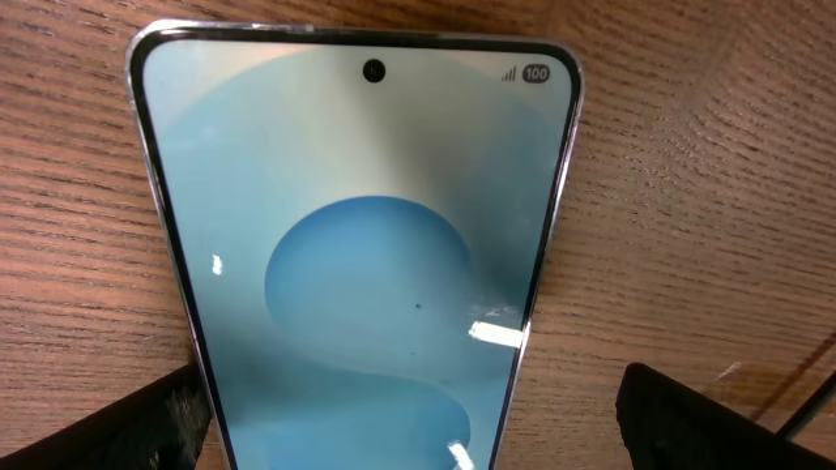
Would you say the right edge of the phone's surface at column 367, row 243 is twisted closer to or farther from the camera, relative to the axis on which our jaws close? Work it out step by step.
Normal (right, down, forward): x=0.14, y=0.46, z=-0.88
Line between the fingertips: x=1.00, y=0.01, z=0.00
Result: farther
